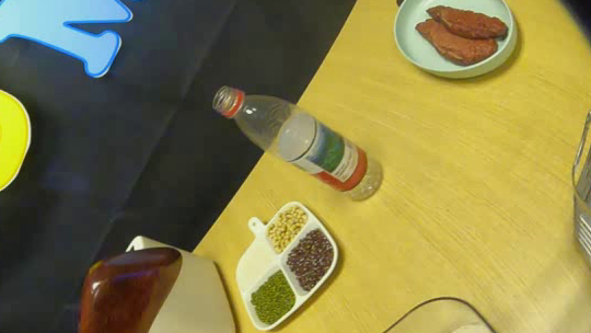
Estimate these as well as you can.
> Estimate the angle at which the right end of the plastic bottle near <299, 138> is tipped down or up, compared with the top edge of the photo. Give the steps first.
Ends: right <376, 189>; left <215, 94>
Result: 31 deg down
